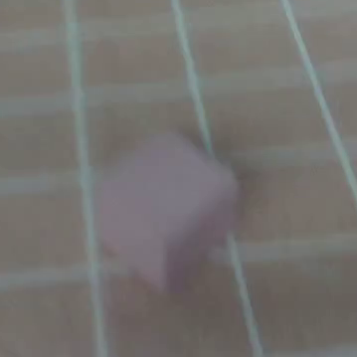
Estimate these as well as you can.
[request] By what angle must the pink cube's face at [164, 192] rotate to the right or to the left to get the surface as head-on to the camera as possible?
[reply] Turn it 1 degree to the right.
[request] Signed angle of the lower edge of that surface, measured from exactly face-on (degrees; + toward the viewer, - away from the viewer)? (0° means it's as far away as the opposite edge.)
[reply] 36
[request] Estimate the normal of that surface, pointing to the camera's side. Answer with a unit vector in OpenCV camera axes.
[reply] [-0.01, -0.60, -0.80]
